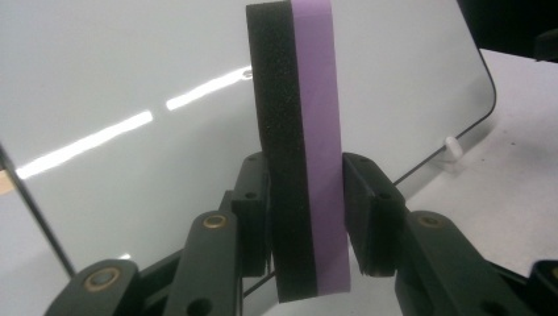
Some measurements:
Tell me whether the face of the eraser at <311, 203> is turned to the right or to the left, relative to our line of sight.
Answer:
right
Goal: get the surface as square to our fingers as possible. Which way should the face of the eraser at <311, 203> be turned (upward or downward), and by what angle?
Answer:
turn it 12 deg down
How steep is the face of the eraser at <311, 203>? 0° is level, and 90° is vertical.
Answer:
56 deg
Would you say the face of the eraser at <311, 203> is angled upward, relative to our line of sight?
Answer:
no
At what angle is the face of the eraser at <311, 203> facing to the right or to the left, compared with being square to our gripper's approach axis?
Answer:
5 deg right
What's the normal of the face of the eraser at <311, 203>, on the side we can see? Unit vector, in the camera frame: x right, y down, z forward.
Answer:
(0.08, 0.12, -0.99)
